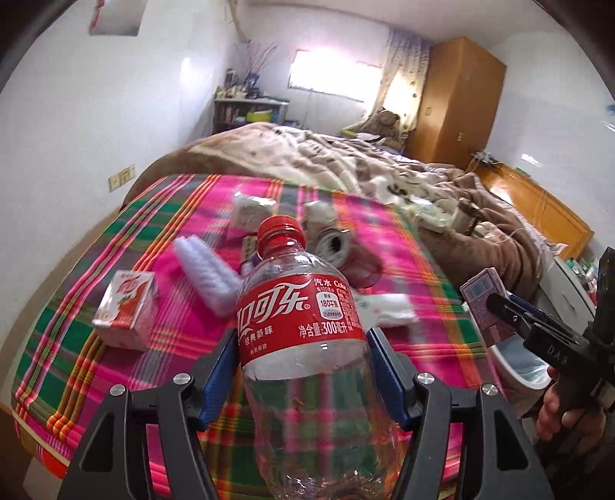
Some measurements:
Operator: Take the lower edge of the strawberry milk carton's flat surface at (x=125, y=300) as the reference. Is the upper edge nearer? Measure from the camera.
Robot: no
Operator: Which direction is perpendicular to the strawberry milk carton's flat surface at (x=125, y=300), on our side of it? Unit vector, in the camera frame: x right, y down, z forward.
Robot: [0.16, -0.78, -0.60]
